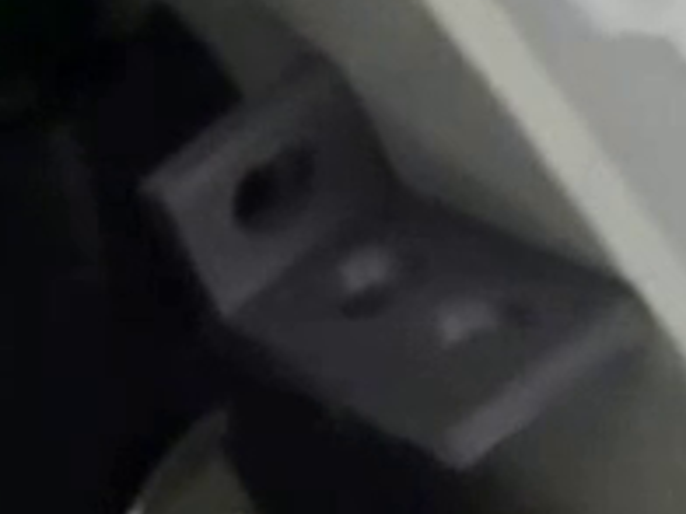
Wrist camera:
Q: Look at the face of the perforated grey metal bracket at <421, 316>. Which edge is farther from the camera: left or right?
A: The left edge
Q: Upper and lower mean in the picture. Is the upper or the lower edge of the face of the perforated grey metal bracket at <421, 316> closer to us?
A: The lower edge
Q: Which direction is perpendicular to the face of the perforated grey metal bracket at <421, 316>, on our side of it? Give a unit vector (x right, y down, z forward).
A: [-0.26, -0.43, -0.86]
